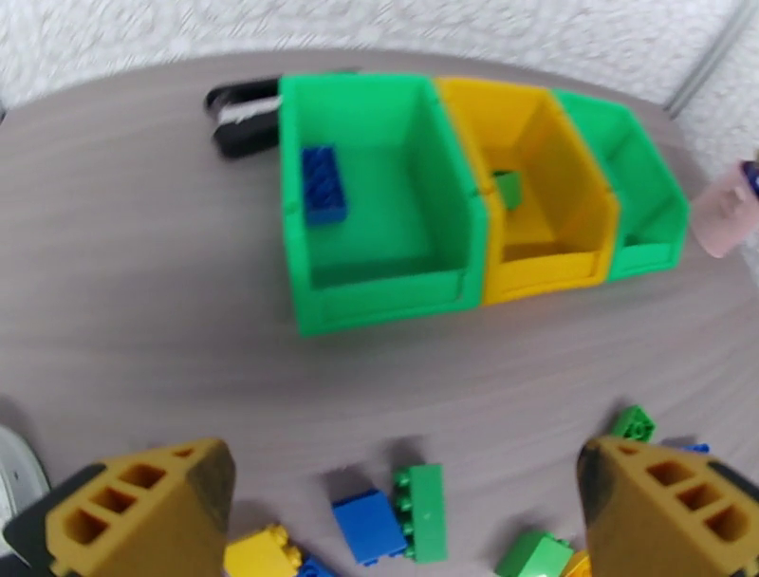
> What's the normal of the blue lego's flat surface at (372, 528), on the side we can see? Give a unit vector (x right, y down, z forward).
[0.16, -0.39, -0.91]
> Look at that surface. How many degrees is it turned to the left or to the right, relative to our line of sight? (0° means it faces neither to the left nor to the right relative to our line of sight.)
right by 8 degrees
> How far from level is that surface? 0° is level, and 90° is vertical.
1 degree
